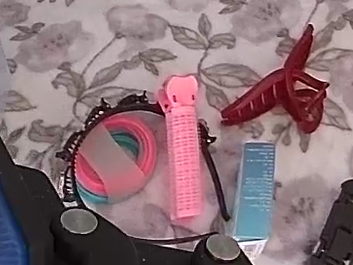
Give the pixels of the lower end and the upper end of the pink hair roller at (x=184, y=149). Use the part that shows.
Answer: (x=188, y=223) and (x=175, y=75)
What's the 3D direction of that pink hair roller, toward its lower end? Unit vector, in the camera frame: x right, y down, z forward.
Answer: (0.15, 0.96, -0.23)
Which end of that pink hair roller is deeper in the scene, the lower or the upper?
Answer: upper
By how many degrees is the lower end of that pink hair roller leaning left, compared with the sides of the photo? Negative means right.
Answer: -5
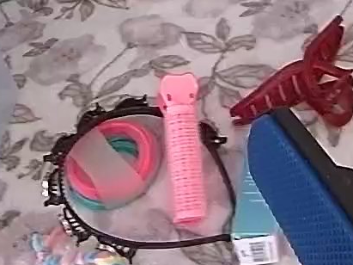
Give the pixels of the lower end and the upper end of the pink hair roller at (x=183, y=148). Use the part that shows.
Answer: (x=190, y=224) and (x=174, y=73)
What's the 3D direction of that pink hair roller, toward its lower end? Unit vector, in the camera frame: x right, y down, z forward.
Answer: (0.12, 0.93, -0.34)
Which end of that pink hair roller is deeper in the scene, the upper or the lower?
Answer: upper
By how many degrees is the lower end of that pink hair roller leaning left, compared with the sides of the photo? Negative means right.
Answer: -6
